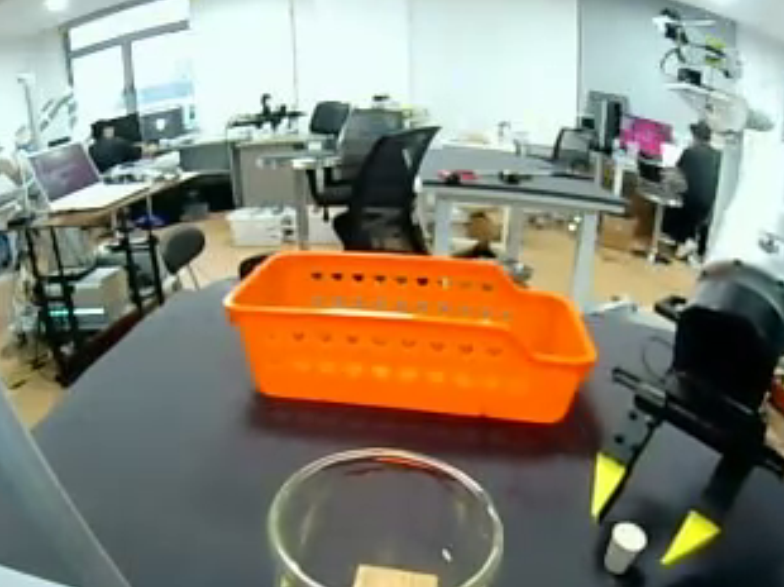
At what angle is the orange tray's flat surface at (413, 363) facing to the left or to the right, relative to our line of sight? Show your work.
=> Normal (right, down, forward): x=-0.12, y=0.49, z=-0.87
Result: 7° left.
